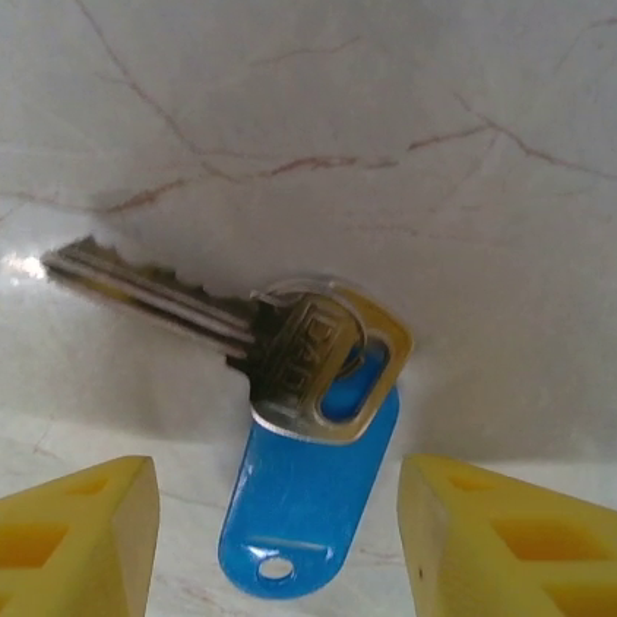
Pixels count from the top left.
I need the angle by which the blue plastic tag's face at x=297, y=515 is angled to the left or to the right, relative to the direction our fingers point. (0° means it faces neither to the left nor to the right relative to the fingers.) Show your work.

Normal (right, down, forward): [0.08, 0.36, -0.93]
Fingers: [-0.06, -0.50, 0.86]
Result: 1° right

